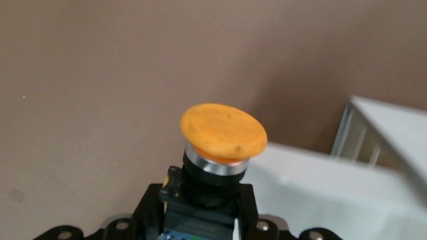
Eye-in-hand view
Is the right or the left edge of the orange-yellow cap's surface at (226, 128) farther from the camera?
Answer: right
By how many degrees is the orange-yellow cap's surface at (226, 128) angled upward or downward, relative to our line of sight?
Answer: up by 53°
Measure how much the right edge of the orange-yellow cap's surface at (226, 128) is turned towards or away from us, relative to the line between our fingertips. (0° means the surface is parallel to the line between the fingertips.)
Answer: away by 9°
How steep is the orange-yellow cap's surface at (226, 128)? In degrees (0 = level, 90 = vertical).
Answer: 77°
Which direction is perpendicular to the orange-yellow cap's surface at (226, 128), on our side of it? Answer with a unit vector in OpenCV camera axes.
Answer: x=0.14, y=-0.80, z=-0.58
